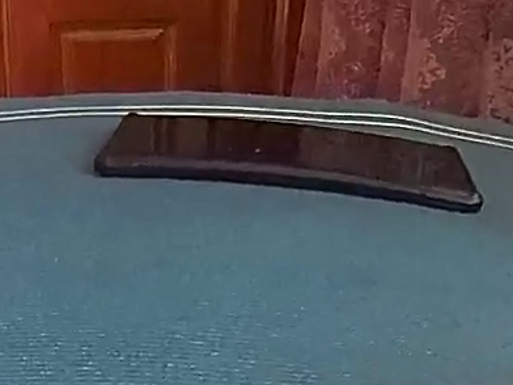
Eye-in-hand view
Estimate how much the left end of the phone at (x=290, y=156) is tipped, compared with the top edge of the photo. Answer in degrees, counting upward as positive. 7
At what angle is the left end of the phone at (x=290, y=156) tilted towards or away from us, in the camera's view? away by 1°
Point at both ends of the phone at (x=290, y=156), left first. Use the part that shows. (x=93, y=143) and (x=485, y=188)
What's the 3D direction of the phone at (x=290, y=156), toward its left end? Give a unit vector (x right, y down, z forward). (-0.99, -0.10, 0.06)
